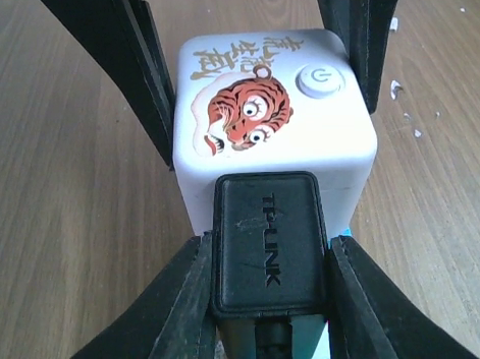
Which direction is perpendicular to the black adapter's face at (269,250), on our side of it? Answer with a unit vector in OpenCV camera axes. x=-0.04, y=-0.53, z=-0.84
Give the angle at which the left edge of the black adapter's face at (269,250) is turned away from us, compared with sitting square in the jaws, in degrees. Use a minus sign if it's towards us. -2
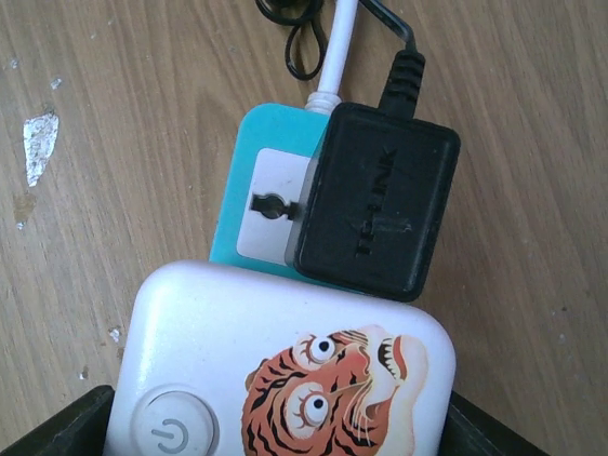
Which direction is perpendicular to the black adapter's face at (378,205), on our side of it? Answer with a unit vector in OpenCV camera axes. x=0.02, y=-0.07, z=-1.00
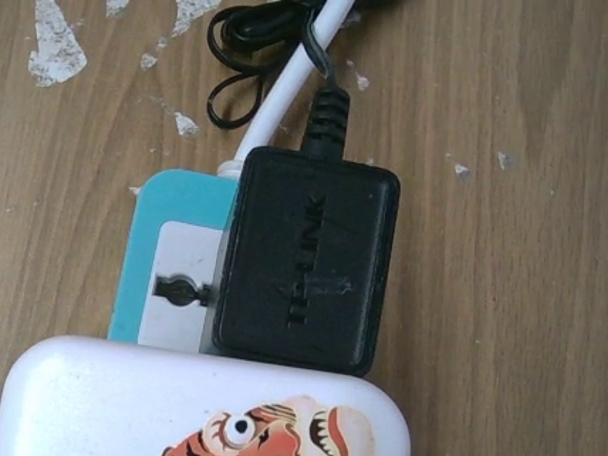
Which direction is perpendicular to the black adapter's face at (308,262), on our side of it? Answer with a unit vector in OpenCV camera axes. x=0.18, y=-0.30, z=-0.94
